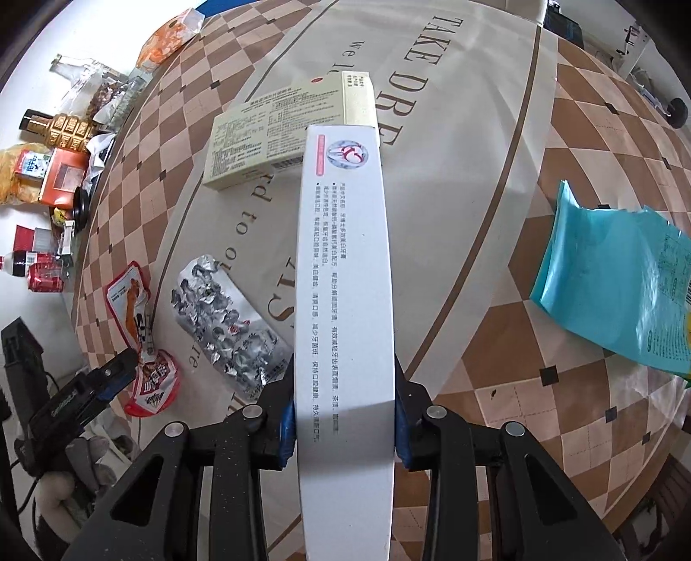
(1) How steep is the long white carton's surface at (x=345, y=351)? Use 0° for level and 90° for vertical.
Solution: 22°.
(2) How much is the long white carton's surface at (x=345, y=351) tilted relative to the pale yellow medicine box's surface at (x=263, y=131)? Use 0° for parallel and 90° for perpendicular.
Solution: 23°.
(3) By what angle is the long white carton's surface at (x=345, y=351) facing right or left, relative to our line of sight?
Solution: 3° right.
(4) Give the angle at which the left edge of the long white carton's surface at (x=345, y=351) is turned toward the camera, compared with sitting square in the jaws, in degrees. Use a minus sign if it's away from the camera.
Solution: 2
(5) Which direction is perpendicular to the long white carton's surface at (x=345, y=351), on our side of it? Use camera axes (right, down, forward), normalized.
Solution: [0.05, -0.27, -0.96]
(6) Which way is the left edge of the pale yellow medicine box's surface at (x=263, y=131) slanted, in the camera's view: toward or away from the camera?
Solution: Away from the camera.
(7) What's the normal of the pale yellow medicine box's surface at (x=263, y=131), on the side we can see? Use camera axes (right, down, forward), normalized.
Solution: [-0.28, -0.02, -0.96]
